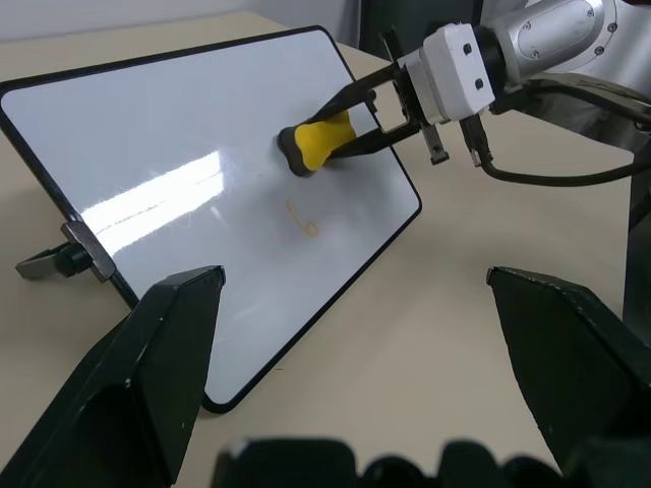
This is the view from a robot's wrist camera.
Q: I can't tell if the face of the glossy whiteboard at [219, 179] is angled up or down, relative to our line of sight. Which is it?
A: up
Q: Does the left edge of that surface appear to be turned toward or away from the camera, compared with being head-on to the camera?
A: toward the camera
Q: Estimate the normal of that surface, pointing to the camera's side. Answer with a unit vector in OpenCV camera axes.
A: (0.63, -0.23, -0.74)
